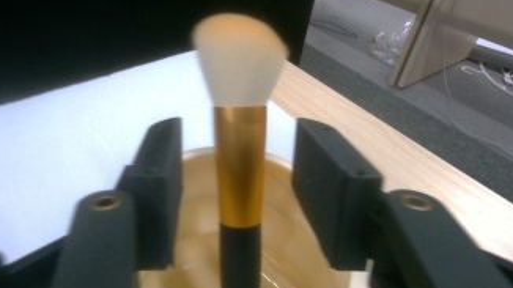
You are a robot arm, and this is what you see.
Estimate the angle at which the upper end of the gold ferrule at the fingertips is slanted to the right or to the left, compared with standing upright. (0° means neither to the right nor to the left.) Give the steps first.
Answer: Ends: upper (243, 105); lower (240, 227)
Axis, lower to upper (right, down, forward): x=0.03, y=-0.98, z=-0.19
Up: x=0.11, y=-0.73, z=-0.68
Result: 7 degrees to the left
